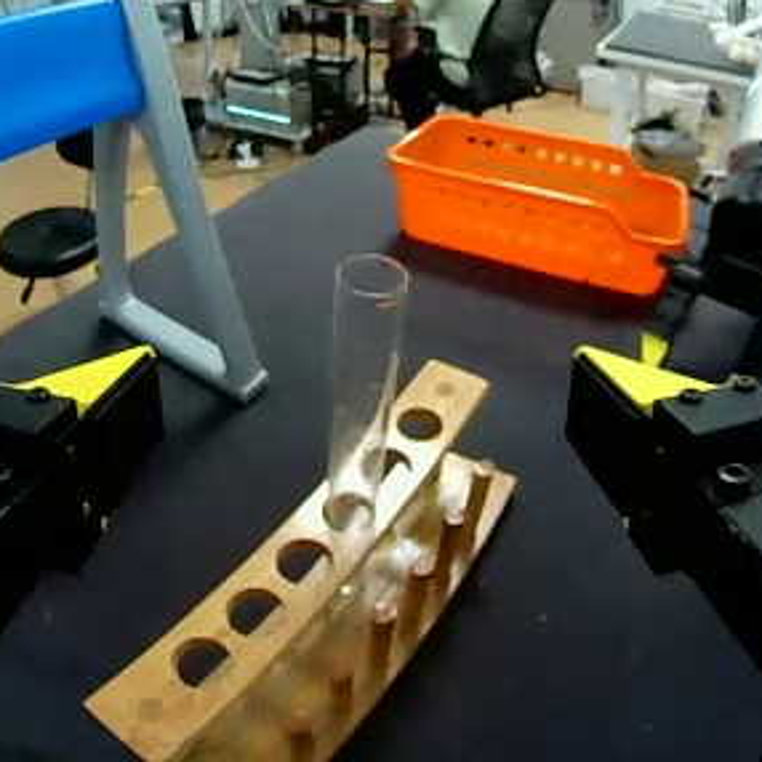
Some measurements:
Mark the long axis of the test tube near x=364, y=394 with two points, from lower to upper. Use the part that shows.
x=347, y=532 and x=380, y=254
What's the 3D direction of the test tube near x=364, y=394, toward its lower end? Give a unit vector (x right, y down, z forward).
x=-0.09, y=0.70, z=0.71
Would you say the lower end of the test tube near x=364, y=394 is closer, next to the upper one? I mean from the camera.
No.
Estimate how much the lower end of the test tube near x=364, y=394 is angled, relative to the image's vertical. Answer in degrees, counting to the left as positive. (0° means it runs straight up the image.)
7
